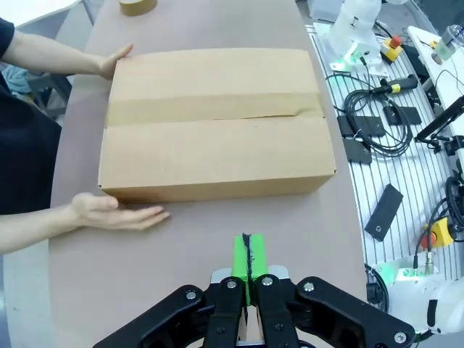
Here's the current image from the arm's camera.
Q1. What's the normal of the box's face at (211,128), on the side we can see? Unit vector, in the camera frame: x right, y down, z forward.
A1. (0.05, -0.33, -0.94)

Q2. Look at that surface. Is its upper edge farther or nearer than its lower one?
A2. Farther

